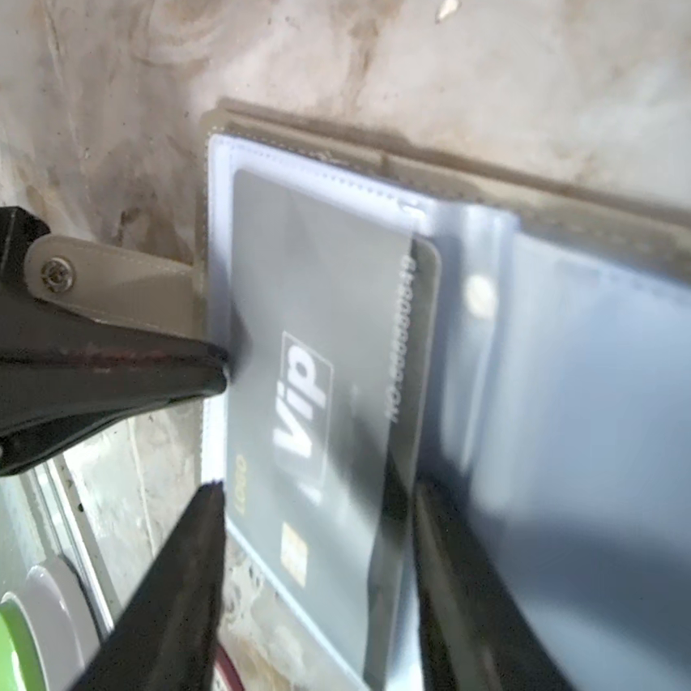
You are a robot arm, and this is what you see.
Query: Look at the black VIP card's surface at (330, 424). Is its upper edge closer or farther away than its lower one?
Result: closer
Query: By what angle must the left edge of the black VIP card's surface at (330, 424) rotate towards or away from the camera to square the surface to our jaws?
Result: turn it towards the camera by 44 degrees
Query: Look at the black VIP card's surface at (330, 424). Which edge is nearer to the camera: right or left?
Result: the right edge
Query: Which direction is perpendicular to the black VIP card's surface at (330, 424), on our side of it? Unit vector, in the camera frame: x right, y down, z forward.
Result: [-0.66, 0.29, -0.69]
